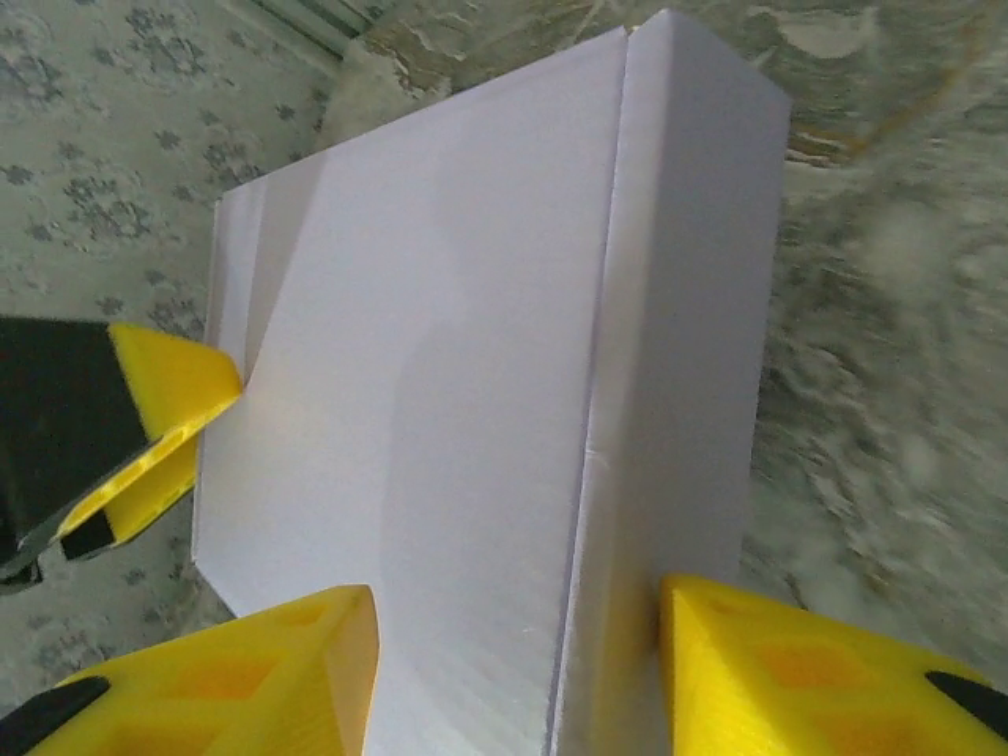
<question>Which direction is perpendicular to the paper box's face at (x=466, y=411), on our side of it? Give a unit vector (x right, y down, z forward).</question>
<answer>[-0.75, -0.07, -0.66]</answer>
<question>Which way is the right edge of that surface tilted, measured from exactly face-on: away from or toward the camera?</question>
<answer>toward</answer>
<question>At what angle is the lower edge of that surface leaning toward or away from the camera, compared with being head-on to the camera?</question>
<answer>3° toward</answer>
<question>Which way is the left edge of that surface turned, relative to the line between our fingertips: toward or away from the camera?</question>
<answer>away</answer>
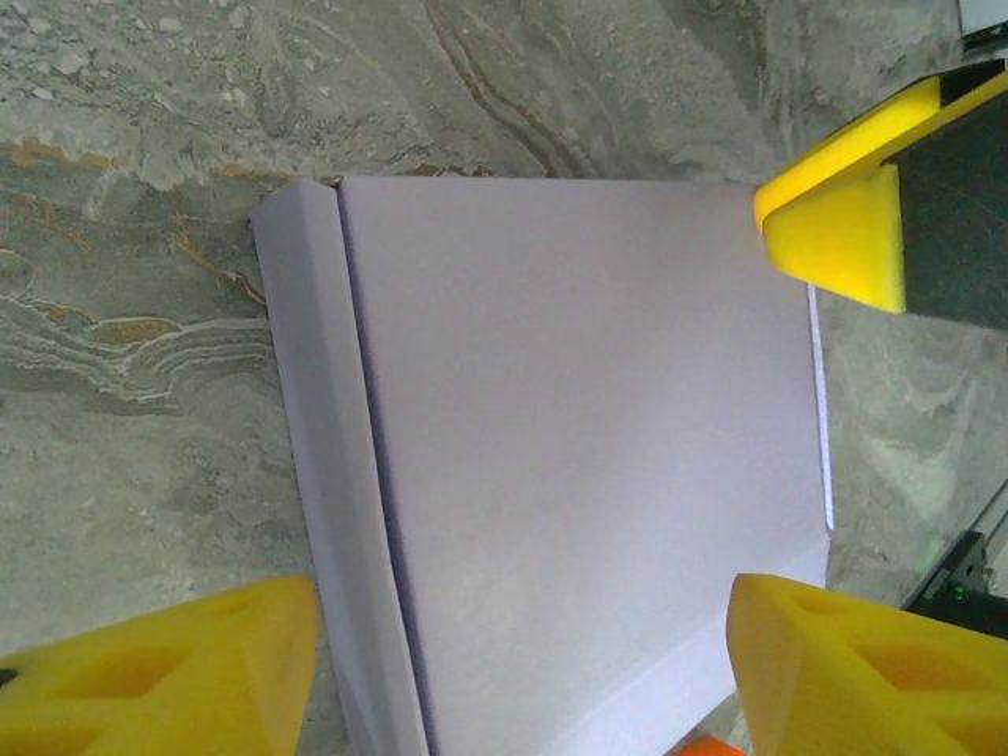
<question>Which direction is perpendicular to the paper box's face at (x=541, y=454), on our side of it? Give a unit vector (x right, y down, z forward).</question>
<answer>[0.59, -0.01, -0.81]</answer>
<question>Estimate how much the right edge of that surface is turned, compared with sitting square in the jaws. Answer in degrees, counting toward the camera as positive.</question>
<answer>-38</answer>
